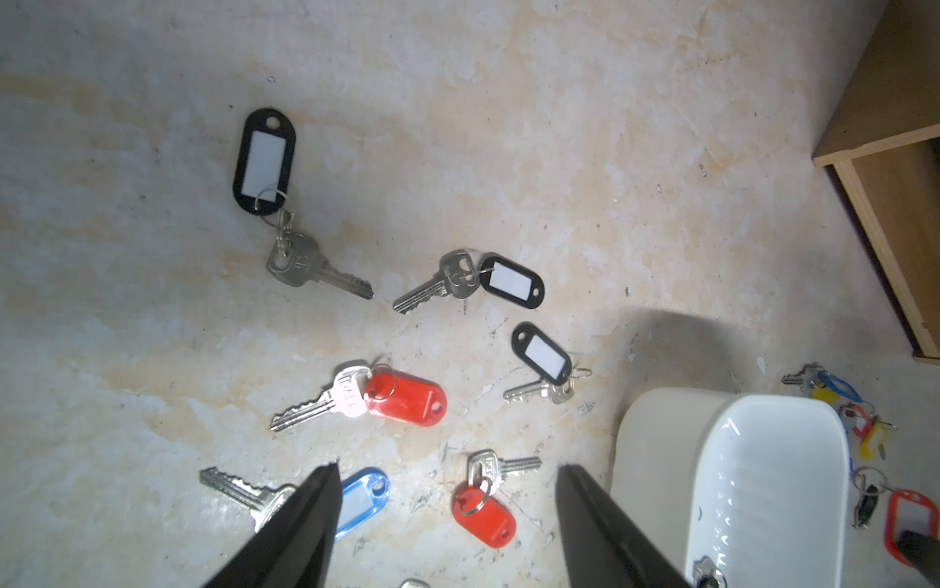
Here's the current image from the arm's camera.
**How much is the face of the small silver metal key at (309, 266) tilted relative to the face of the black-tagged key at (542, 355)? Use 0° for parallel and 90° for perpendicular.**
6°

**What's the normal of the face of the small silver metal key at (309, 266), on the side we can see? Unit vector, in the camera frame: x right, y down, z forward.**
x=0.40, y=0.03, z=-0.92

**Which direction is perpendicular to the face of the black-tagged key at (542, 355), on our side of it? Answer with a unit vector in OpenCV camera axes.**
x=0.36, y=-0.06, z=-0.93

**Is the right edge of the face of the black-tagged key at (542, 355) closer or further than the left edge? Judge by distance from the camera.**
further

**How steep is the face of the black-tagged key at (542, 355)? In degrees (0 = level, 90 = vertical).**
4°

